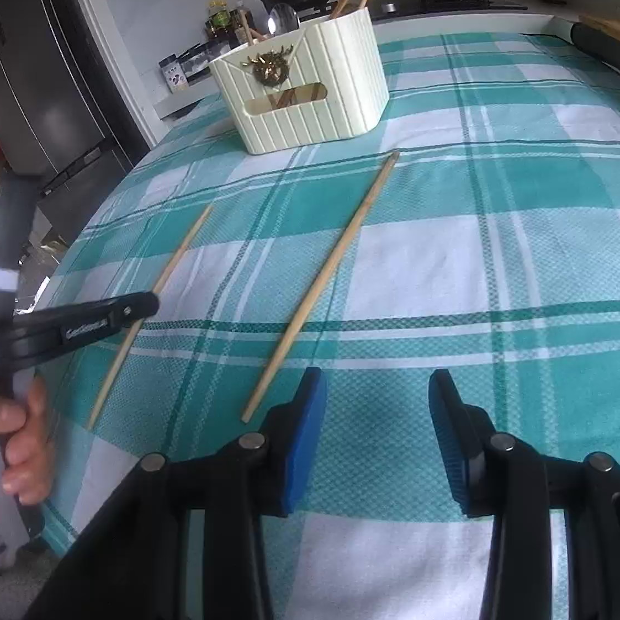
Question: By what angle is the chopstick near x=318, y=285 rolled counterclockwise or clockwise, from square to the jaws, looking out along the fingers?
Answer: 31 degrees CW

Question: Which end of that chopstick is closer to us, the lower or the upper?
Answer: lower

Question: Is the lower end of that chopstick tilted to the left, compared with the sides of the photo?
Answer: yes

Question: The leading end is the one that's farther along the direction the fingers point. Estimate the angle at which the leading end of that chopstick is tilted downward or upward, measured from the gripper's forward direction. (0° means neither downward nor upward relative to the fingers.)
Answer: 42 degrees up

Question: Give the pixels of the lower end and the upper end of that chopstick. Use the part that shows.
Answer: x=243, y=422 and x=399, y=151

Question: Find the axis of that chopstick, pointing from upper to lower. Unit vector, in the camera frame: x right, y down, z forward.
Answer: [-0.45, 0.80, -0.38]

